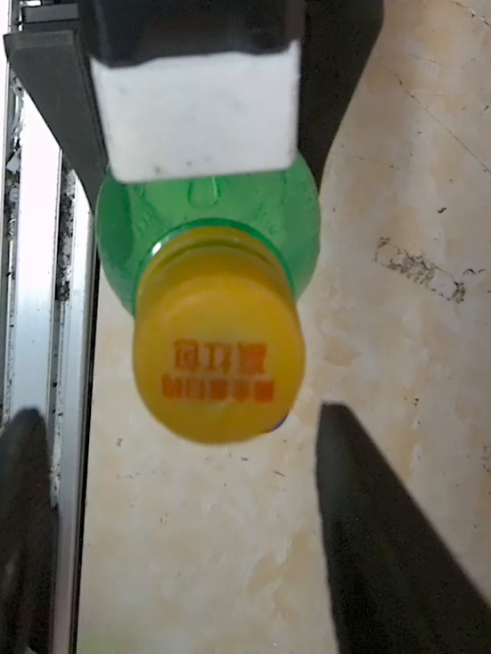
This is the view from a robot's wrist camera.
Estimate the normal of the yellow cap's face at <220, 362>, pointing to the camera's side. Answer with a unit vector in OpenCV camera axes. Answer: [0.04, 0.53, -0.85]
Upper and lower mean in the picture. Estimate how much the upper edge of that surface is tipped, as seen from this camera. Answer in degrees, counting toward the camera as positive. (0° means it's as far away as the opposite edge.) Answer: 35
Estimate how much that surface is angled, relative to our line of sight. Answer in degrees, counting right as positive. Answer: 0
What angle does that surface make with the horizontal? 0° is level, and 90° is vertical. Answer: 7 deg
